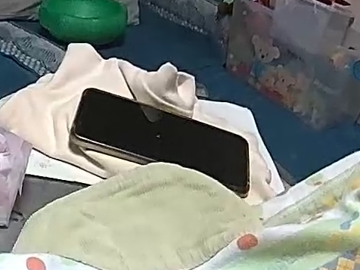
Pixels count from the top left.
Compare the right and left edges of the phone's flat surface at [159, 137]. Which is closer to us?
the left edge
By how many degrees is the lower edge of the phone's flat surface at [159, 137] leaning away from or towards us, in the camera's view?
towards us by 47°
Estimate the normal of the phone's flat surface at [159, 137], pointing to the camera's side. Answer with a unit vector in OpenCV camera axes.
(0.32, -0.70, -0.63)
